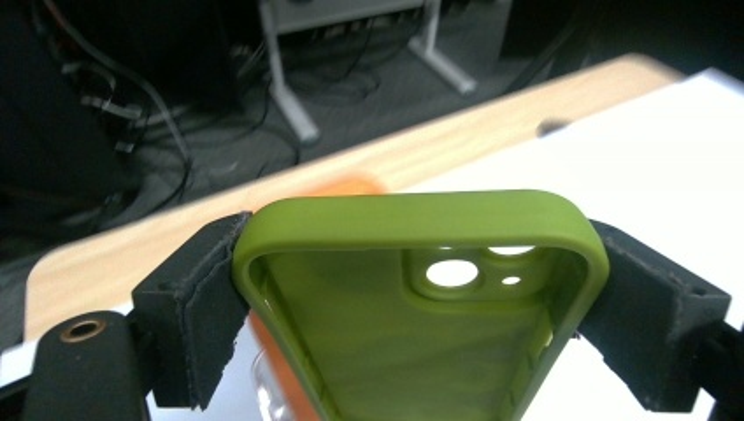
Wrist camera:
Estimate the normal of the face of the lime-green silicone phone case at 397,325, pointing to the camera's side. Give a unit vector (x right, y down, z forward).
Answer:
[-0.04, 0.63, -0.77]
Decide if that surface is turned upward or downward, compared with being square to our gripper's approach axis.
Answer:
down
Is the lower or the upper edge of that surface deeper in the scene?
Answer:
lower
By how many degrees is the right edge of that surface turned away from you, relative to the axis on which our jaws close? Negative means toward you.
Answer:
-3
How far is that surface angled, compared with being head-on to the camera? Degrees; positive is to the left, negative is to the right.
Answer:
0
